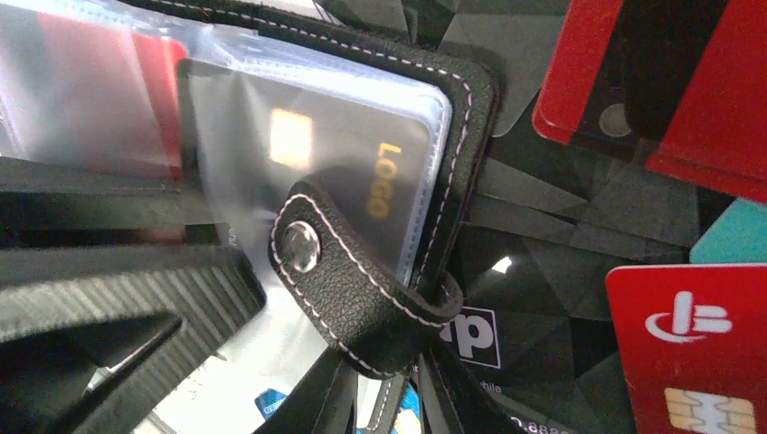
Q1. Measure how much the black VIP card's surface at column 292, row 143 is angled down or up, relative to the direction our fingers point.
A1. Up by 5 degrees.

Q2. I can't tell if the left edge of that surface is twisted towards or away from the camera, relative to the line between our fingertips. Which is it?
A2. Away from the camera.

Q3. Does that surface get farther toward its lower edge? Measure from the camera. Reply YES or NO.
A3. YES

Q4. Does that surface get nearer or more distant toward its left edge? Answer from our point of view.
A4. More distant.

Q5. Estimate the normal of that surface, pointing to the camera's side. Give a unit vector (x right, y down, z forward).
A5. [-0.51, 0.31, -0.80]

